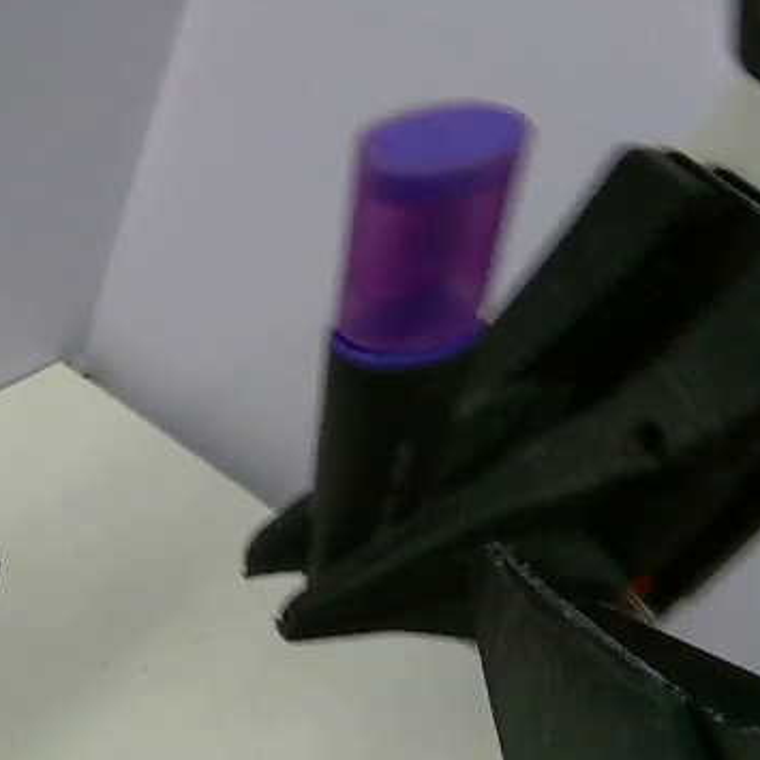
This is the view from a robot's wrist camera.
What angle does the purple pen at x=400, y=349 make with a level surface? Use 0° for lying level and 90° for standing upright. 69 degrees.
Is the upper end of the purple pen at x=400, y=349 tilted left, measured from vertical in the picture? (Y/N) N
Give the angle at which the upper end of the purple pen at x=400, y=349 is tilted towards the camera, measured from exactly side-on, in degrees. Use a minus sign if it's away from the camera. 45
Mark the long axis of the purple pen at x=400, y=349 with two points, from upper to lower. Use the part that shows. x=458, y=98 and x=346, y=579
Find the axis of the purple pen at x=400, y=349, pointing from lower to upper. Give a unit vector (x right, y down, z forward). x=0.15, y=-0.71, z=-0.68
